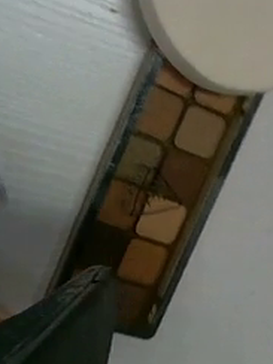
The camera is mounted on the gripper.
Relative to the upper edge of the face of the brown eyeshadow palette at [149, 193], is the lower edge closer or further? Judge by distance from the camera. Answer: further
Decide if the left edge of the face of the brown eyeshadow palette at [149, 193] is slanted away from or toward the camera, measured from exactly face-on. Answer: toward the camera
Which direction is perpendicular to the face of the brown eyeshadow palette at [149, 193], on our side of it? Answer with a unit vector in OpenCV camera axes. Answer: (0.24, 0.24, -0.94)
